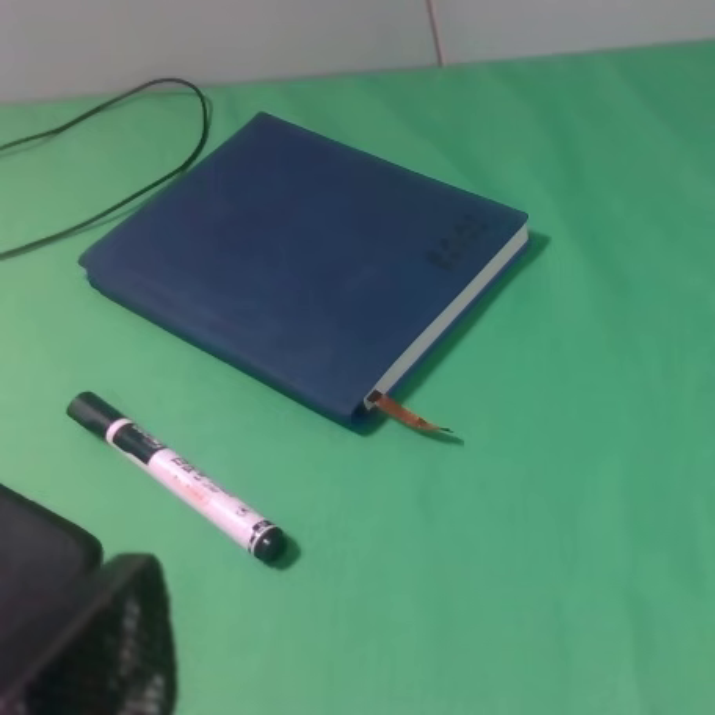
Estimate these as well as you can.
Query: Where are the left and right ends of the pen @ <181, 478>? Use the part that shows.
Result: <74, 398> and <282, 554>
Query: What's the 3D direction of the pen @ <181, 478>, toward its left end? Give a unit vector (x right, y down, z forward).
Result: [-0.69, -0.40, 0.60]
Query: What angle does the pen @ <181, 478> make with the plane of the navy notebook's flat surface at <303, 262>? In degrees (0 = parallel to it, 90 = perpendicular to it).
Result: 0 degrees.
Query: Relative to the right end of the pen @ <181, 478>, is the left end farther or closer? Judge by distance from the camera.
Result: Farther.
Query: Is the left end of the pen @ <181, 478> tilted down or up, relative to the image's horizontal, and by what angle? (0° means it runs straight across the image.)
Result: Up by 37 degrees.
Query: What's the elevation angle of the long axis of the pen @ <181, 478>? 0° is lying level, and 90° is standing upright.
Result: 1 degree.
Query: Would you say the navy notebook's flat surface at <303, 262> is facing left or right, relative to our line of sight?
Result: Left.
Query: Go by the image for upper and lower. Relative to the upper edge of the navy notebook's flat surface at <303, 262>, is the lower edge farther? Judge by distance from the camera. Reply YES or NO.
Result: NO
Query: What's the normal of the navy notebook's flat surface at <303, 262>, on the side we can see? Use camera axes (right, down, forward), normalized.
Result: [-0.24, -0.65, -0.73]
